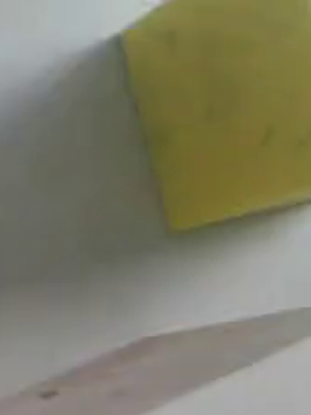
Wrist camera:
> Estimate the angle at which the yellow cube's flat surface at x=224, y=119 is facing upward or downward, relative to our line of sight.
down by 11 deg
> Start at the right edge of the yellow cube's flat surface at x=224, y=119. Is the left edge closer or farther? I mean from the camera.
farther
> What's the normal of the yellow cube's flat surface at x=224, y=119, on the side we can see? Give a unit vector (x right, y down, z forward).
x=-0.75, y=0.18, z=-0.64
